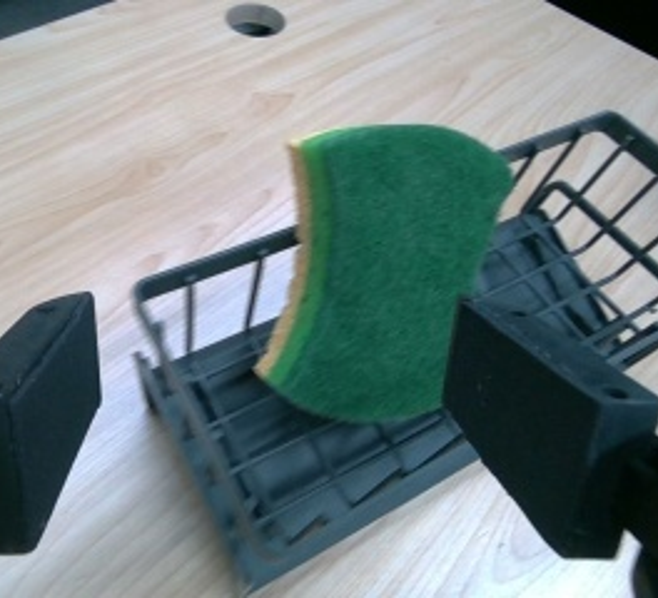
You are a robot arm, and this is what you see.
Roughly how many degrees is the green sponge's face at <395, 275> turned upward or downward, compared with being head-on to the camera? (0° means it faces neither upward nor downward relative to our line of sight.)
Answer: Downward by 17 deg.
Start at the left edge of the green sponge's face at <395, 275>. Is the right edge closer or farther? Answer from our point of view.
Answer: Farther.
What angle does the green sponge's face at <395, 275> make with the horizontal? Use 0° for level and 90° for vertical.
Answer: 50 deg.
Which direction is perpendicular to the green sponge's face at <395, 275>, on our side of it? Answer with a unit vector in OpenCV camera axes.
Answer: (0.48, 0.28, -0.83)
